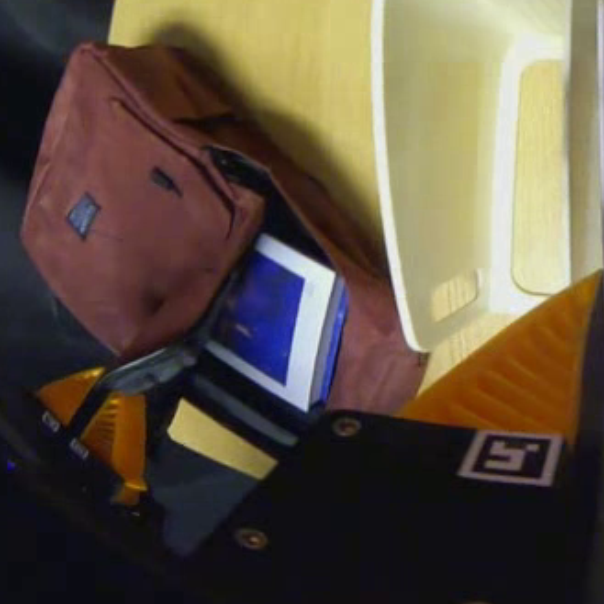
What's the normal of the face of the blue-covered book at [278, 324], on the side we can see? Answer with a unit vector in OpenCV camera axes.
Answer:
(-0.61, 0.33, -0.72)
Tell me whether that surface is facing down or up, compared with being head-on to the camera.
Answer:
Down.
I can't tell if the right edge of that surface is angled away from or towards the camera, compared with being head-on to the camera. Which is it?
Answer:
Towards.
